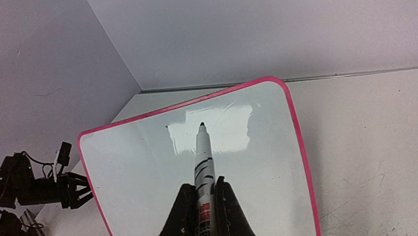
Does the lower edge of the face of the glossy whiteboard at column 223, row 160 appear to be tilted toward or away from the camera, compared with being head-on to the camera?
Away

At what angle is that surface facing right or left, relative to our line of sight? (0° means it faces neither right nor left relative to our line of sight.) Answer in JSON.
{"direction": "left", "degrees": 12}

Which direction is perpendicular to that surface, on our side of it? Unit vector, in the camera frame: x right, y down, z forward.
[-0.26, 0.14, -0.95]

